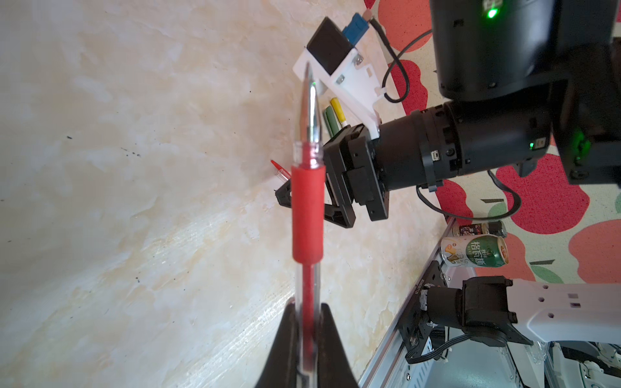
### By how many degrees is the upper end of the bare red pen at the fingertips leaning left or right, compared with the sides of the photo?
1 deg right

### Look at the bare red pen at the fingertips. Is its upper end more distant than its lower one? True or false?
false

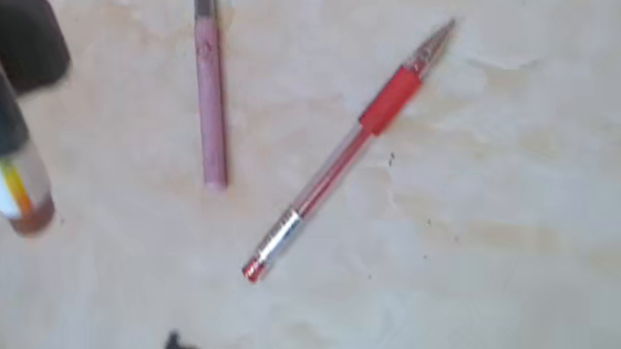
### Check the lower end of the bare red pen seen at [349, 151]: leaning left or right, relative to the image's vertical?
left

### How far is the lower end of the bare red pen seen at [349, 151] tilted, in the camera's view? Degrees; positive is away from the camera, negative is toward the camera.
13

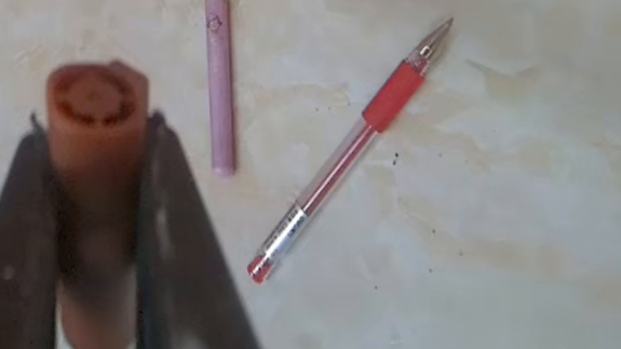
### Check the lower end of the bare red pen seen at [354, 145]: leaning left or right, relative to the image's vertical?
left

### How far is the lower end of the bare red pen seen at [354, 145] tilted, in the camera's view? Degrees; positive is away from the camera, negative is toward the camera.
18

